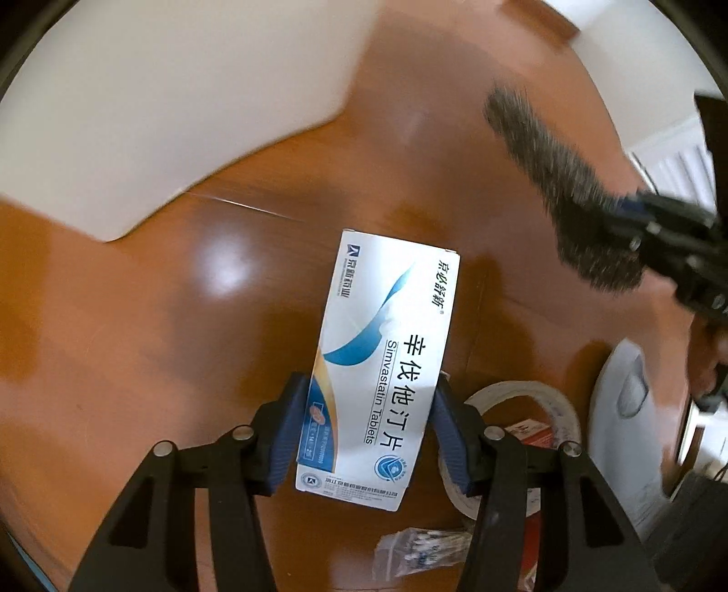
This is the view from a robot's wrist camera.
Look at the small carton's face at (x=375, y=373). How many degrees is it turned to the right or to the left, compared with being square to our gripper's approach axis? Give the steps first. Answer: Normal (right, down, forward): [-0.09, -0.10, -0.99]
Fingers: [-0.01, -0.22, 0.98]
Result: left by 7°
